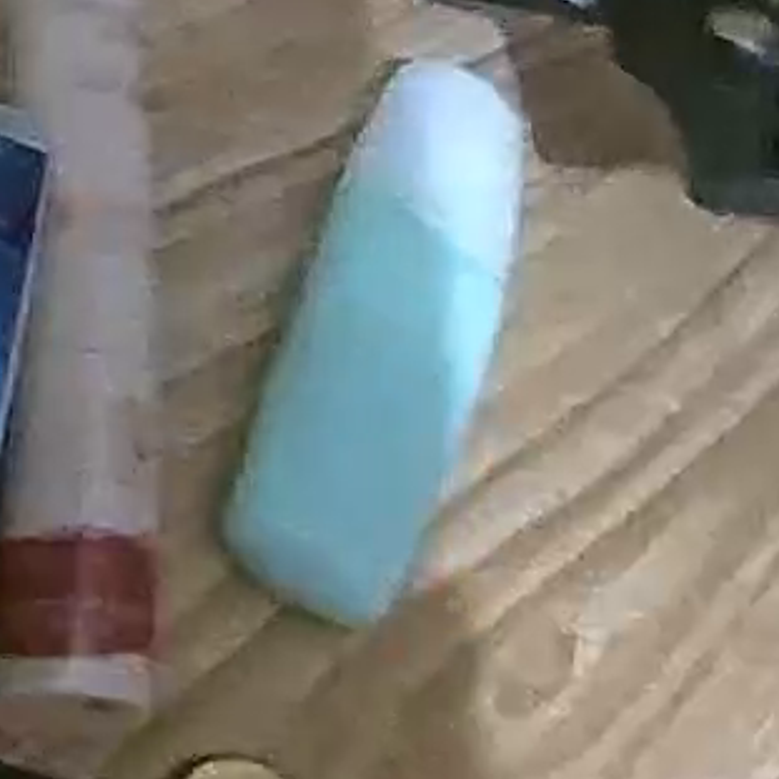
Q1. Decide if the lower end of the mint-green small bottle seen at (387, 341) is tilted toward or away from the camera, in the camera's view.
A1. Toward

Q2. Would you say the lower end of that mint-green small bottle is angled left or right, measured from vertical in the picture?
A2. Left

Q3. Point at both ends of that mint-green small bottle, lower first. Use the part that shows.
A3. (290, 609) and (461, 65)

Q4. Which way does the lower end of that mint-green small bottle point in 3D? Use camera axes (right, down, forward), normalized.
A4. [-0.26, 0.81, -0.53]

